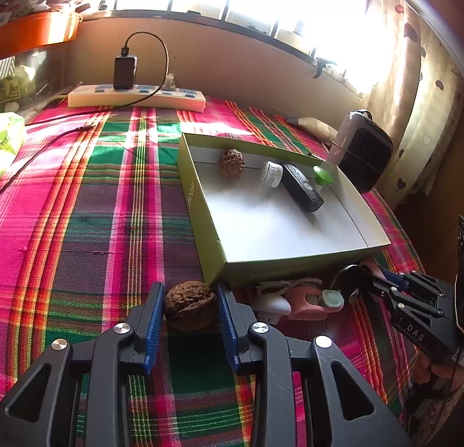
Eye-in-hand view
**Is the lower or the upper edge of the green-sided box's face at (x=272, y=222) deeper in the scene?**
The upper edge

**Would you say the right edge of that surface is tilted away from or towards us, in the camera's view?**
Away from us

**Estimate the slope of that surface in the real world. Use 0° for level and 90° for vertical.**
1°

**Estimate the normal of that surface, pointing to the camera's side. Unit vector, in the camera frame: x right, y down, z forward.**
(0.35, -0.63, -0.70)

